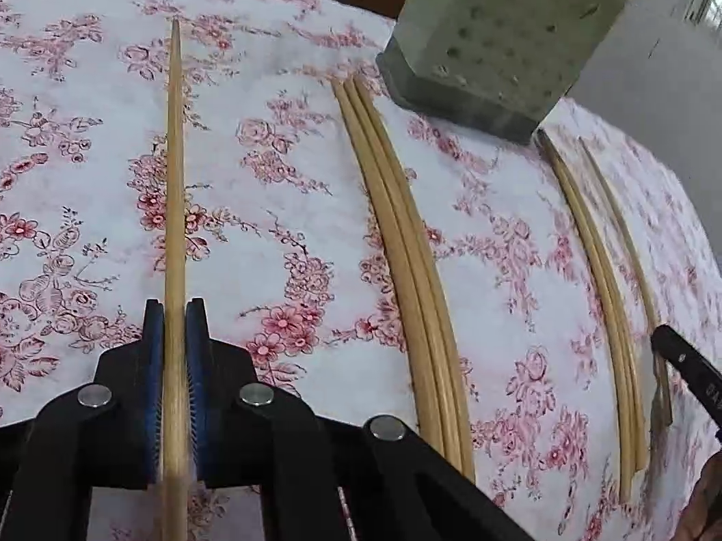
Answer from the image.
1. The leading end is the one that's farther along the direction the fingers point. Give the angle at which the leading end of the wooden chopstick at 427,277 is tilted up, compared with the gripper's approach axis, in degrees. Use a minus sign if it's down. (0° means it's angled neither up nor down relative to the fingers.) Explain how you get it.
Ends: upper 353,77; lower 462,484
Axis, lower to upper (right, down, forward): x=-0.20, y=-0.87, z=0.46
Fingers: x=-0.41, y=-0.40, z=0.82
Result: 36
